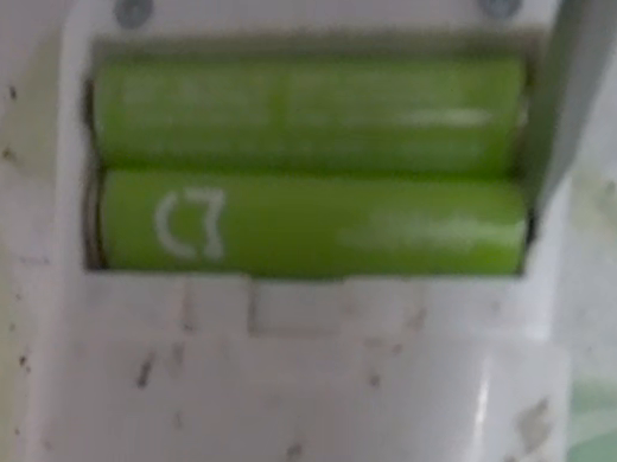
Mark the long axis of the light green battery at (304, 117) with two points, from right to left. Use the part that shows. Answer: (522, 116) and (92, 118)
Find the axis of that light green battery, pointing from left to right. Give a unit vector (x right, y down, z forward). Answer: [0.99, 0.03, -0.11]
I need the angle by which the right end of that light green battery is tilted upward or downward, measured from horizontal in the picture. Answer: 0 deg.
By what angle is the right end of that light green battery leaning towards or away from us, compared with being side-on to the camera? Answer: 7 deg towards.
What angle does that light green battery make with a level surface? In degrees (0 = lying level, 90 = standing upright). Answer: 18 deg.
